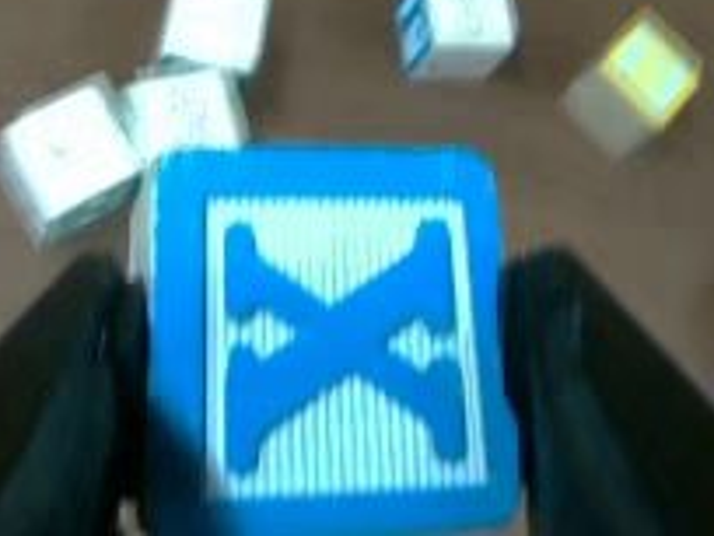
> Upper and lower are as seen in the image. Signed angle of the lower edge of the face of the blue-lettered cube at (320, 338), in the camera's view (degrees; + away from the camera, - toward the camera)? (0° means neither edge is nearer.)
-7
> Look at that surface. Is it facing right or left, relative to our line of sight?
Right.
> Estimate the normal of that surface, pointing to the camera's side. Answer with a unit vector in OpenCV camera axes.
(0.23, -0.18, -0.96)
